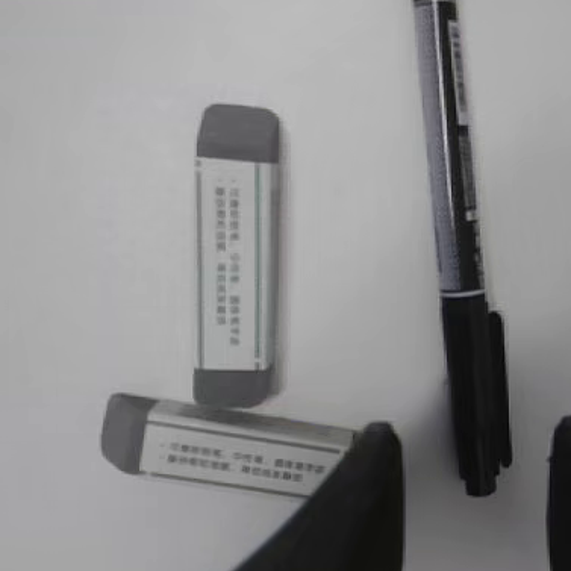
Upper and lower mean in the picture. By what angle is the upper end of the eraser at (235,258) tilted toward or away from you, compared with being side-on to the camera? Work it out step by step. Ends: upper (239,105); lower (232,406)
Axis, lower to upper (right, down, forward): (0.04, -0.99, -0.13)
Result: Toward by 6 degrees
